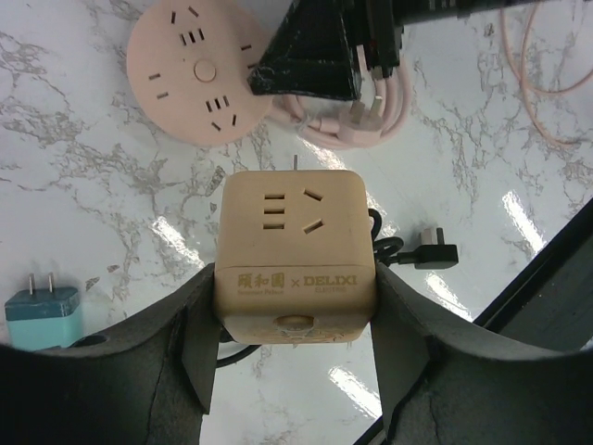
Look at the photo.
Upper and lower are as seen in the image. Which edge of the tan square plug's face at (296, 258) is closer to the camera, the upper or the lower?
lower
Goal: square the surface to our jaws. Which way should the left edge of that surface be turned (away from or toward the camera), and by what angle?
turn it toward the camera by 1 deg
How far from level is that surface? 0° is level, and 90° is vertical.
45 deg
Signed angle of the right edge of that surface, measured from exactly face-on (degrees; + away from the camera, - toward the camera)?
-2
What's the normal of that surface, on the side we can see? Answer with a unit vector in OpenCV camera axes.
(-0.03, -0.51, -0.86)
